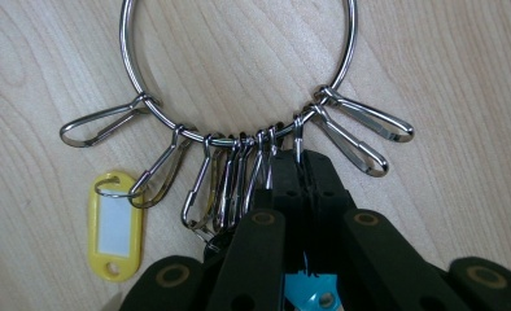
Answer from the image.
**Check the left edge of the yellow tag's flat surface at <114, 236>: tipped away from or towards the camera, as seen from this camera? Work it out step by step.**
Normal (right, down, forward): [-0.08, 0.14, -0.99]
Result: Away.

